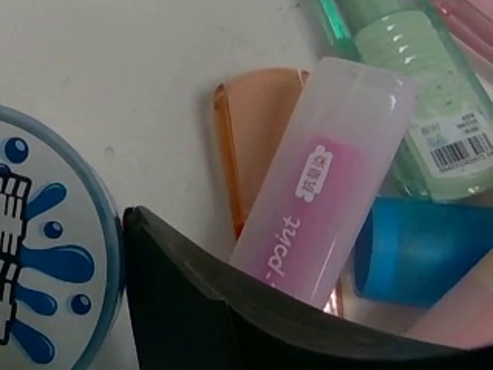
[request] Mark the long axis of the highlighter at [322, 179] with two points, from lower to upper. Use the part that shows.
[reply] [274, 287] and [372, 66]
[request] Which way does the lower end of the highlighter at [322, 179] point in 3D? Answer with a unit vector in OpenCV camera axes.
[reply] [-0.38, 0.92, 0.04]
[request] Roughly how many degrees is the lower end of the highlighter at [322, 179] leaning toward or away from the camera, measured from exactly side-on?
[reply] 0 degrees.
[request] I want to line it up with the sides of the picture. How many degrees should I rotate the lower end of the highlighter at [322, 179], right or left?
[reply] Turn it right by 24 degrees.
